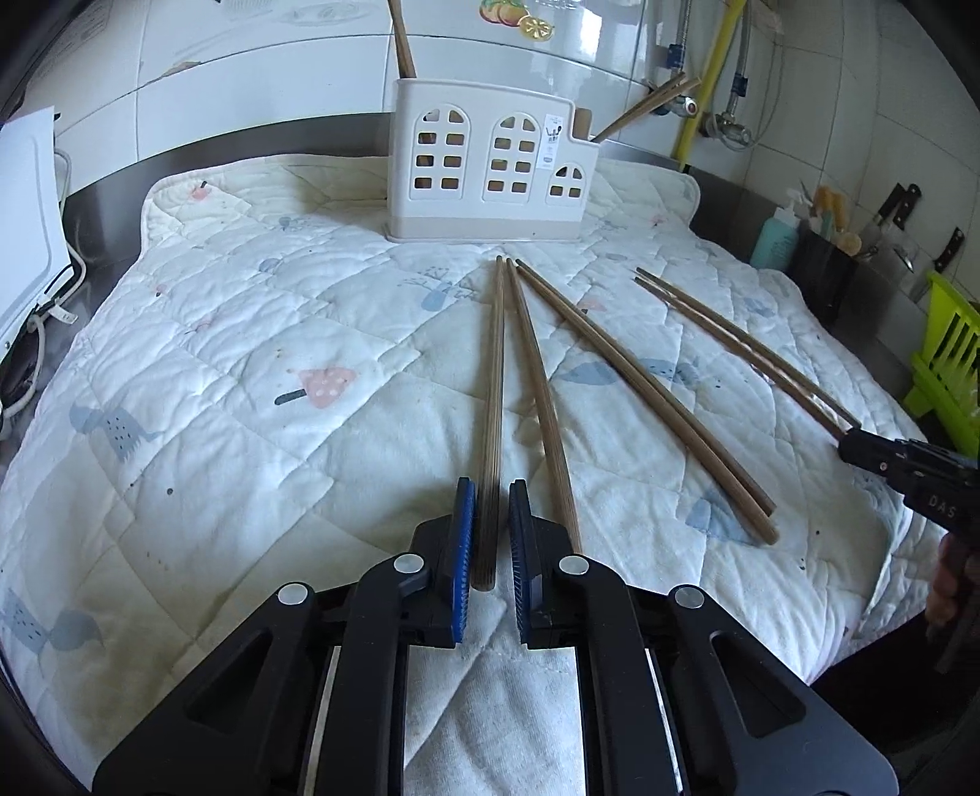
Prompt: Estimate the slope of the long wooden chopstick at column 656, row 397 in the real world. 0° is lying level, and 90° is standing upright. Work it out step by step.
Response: Ends: upper column 518, row 266; lower column 776, row 540
Axis, lower to upper (right, down, forward): (-0.41, -0.66, 0.63)
Up: (0.12, -0.72, -0.68)
Result: 0°

